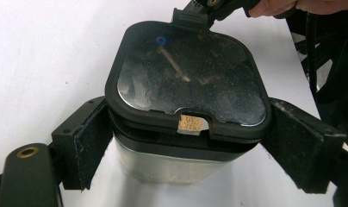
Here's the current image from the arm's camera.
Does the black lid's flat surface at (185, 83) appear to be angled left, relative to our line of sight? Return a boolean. False
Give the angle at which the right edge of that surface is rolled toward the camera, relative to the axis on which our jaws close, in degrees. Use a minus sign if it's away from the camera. -7
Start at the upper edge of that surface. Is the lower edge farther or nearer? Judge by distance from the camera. Nearer
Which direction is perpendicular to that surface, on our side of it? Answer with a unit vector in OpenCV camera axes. [0.17, -0.52, -0.83]
